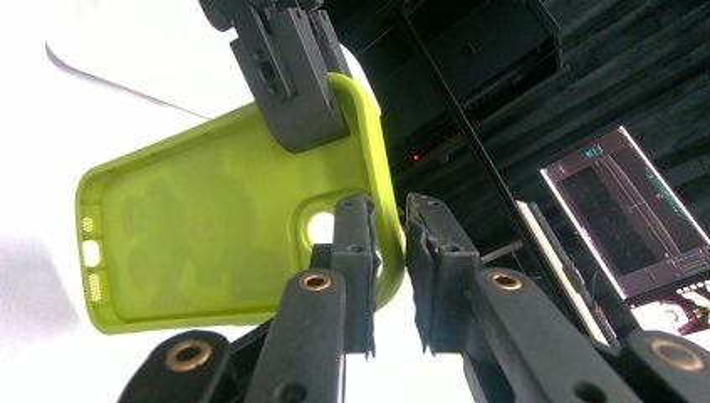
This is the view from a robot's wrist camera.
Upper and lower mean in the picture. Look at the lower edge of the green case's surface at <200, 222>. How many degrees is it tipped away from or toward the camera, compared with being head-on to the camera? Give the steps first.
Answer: Normal (right, down, forward): (-0.42, -0.06, -0.90)
Result: 1° toward
